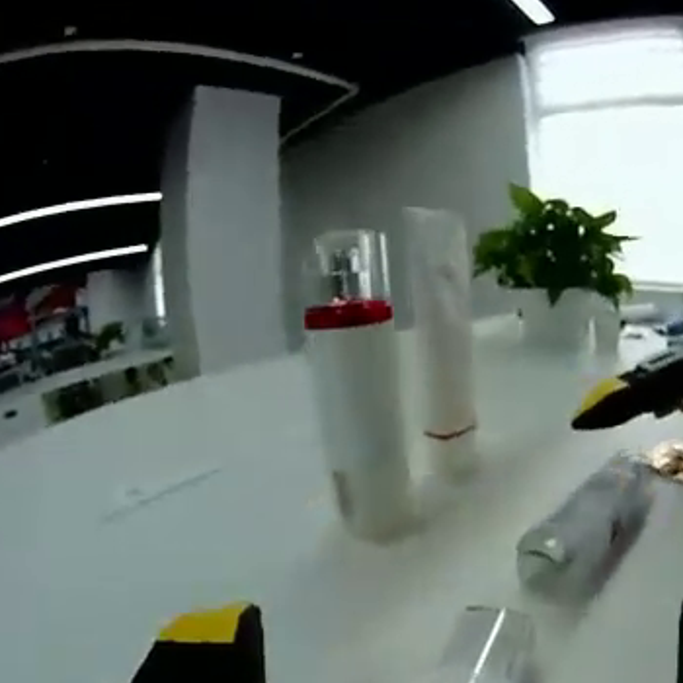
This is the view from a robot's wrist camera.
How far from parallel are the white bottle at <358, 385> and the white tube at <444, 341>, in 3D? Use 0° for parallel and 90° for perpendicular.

2°

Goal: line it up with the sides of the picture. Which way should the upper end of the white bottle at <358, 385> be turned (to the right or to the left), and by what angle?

turn it 8° right

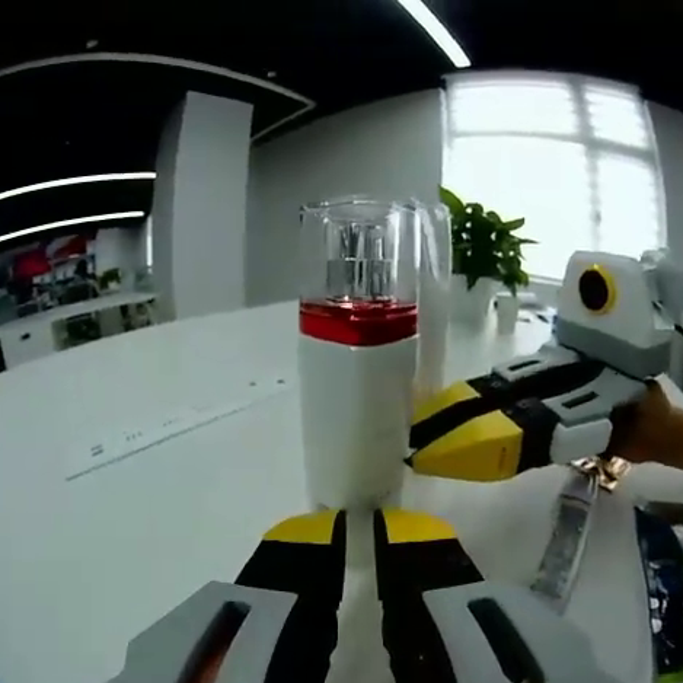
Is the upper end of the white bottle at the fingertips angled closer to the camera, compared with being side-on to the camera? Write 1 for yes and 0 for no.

1

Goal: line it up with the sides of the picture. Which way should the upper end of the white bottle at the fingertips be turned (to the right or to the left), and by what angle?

turn it 1° left

